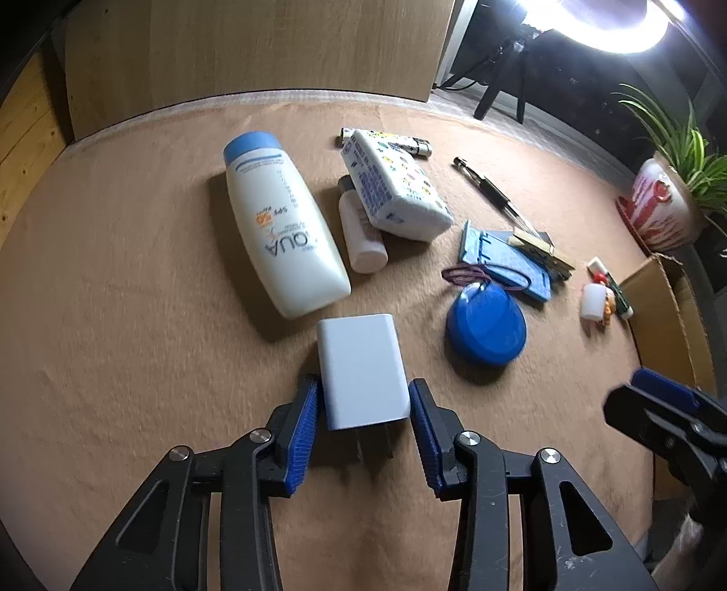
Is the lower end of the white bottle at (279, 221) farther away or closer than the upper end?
closer
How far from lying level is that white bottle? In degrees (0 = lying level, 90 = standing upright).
5 degrees
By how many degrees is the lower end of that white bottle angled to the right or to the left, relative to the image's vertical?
20 degrees to the right
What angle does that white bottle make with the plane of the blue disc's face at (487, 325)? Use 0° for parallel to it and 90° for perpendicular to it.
5 degrees
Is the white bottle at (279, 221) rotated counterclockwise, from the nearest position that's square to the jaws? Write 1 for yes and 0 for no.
1
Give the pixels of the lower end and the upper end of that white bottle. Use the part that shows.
(314, 310) and (248, 131)
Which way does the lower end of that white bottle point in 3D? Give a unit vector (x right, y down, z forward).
(0.42, 0.87, -0.28)
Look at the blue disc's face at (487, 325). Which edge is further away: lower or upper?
the upper edge
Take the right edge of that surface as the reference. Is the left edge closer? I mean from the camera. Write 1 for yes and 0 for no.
1
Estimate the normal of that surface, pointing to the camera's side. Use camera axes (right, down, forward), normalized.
(0.16, -0.46, -0.87)
